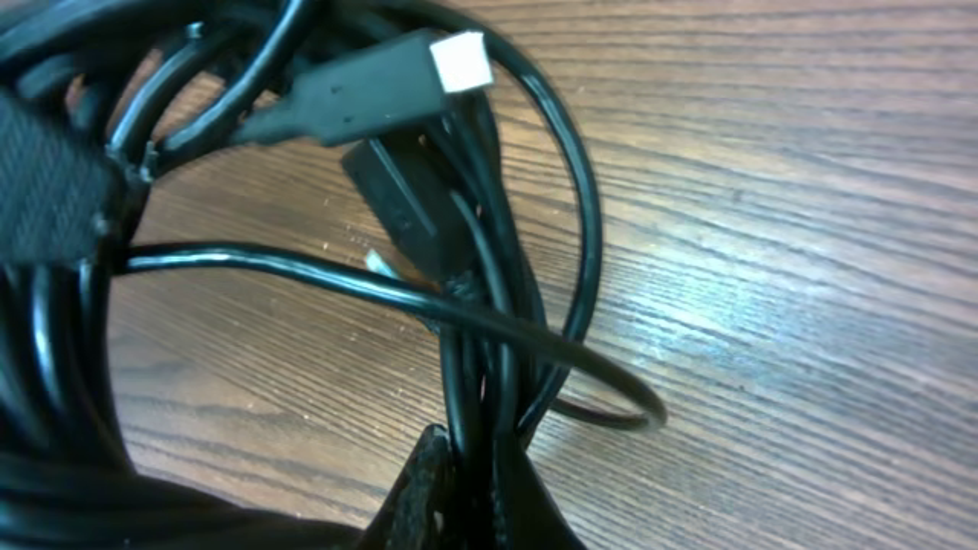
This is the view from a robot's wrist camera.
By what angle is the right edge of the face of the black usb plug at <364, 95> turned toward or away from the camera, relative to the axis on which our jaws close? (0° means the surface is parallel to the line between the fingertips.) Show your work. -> Normal (right, down, forward): [-0.02, 0.22, -0.98]
Line between the fingertips: [1.00, 0.01, 0.00]
Result: toward the camera by 1°
